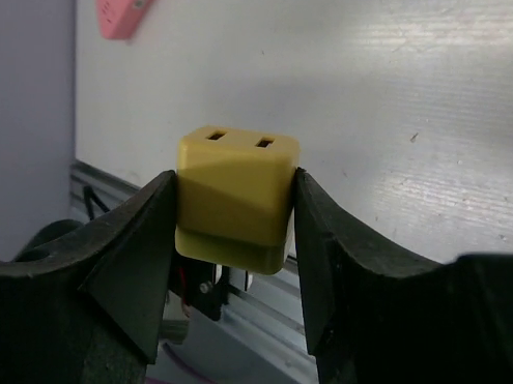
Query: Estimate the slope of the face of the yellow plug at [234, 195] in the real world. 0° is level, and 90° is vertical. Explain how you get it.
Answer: Normal (right, down, forward): (-0.20, 0.31, -0.93)
Up: (-0.71, 0.14, -0.69)
Result: 34°
